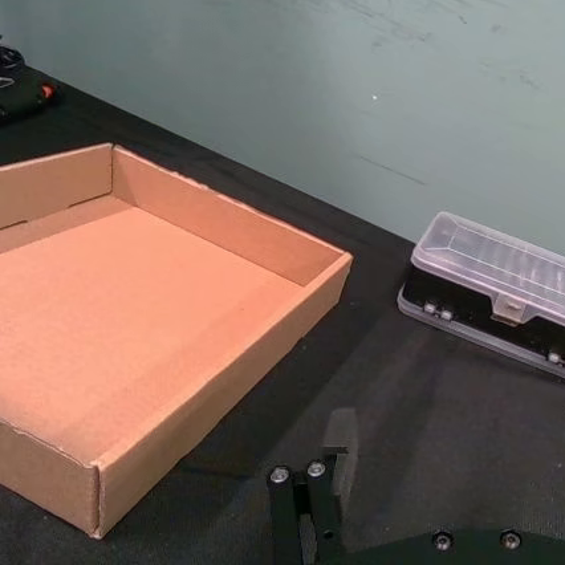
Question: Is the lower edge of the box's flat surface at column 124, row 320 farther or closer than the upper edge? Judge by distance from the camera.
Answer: closer

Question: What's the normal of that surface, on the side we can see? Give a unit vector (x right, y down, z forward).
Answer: (0.18, -0.80, -0.57)

